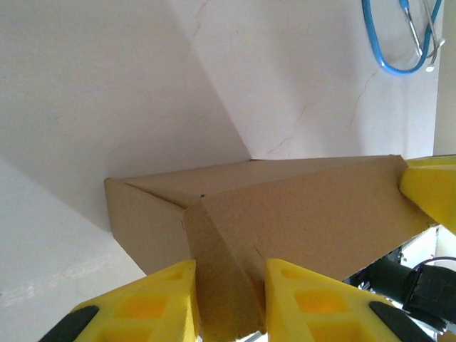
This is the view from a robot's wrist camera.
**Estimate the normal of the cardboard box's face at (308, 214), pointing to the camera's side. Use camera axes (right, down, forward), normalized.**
x=0.47, y=-0.37, z=-0.80

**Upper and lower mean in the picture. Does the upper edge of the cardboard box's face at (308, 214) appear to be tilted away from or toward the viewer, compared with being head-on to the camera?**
Away.

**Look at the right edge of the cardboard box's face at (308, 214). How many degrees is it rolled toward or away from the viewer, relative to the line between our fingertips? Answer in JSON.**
{"direction": "away", "degrees": 29}

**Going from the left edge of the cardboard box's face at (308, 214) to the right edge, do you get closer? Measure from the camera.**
No.

